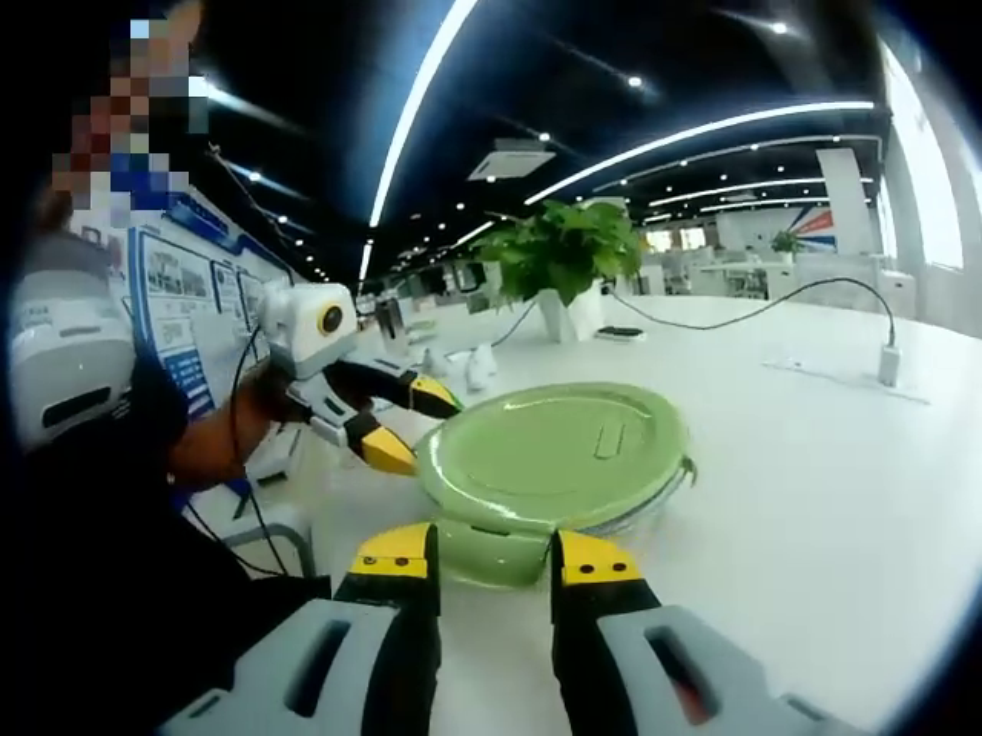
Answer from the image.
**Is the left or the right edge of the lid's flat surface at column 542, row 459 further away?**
Left.

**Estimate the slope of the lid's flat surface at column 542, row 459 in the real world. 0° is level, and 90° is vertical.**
1 degree.

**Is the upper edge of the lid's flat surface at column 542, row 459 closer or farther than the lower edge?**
Farther.

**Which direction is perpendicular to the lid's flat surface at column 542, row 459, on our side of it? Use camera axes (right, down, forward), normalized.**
x=-0.19, y=-0.95, z=-0.26

